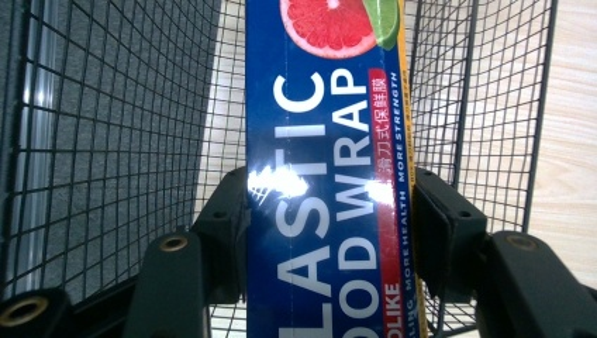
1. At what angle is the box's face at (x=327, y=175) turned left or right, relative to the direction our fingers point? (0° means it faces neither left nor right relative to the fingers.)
3 degrees left.
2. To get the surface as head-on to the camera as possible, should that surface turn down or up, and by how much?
Turn it 7 degrees down.
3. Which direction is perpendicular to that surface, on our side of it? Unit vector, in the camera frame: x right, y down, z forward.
[-0.05, -0.15, -0.99]
